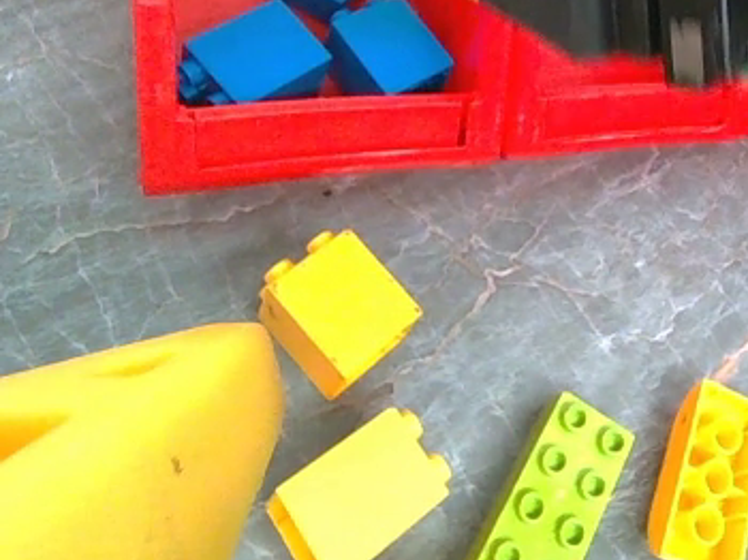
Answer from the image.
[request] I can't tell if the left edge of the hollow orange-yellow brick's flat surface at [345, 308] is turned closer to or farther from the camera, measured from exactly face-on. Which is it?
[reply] closer to the camera
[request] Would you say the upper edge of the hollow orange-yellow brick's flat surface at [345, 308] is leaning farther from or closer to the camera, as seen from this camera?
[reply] farther from the camera
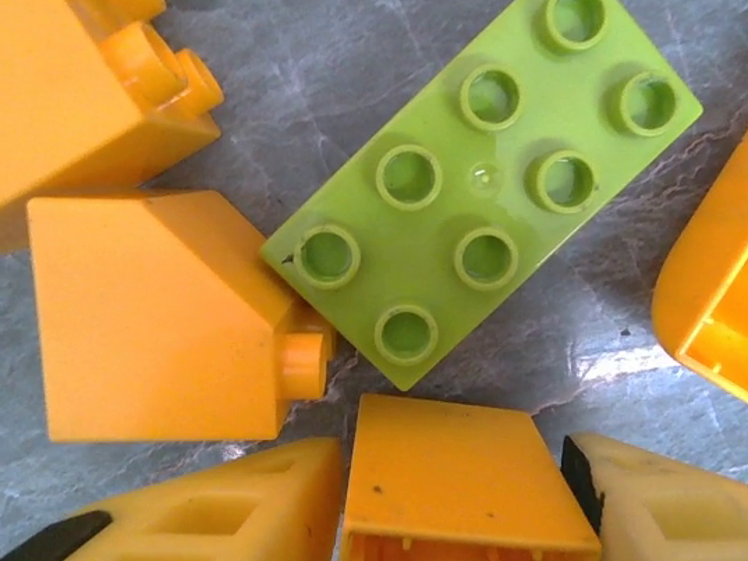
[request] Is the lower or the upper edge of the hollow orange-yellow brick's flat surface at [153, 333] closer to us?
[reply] the upper edge
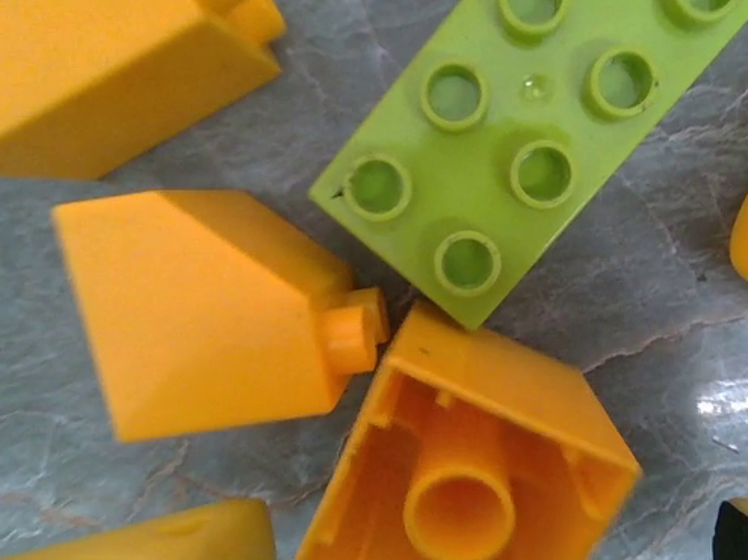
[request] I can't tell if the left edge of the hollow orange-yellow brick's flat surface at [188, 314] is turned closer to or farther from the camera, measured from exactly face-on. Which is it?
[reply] farther from the camera
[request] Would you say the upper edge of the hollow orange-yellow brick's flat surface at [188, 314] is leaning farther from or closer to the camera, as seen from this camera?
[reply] closer to the camera
